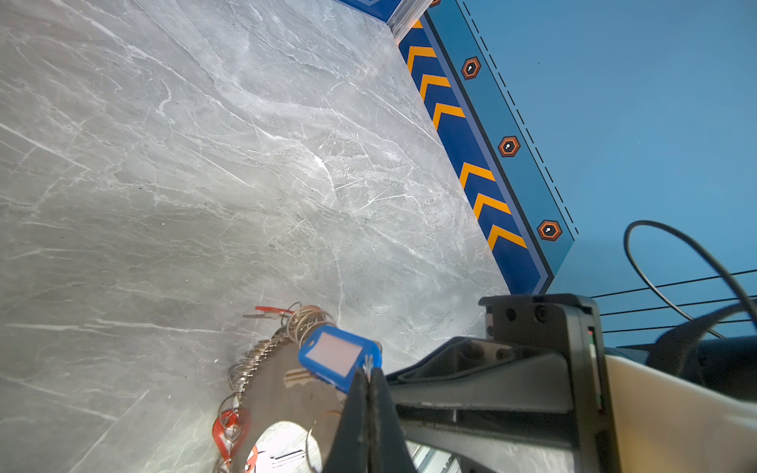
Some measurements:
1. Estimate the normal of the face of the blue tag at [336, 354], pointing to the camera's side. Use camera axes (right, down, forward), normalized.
x=-0.28, y=-0.80, z=-0.53
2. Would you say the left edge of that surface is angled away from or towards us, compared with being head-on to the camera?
Away.
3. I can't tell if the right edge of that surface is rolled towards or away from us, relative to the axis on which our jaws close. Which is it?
Towards.
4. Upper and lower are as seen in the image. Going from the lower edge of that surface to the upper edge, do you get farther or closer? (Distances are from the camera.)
Farther.
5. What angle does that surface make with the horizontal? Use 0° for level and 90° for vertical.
63 degrees.
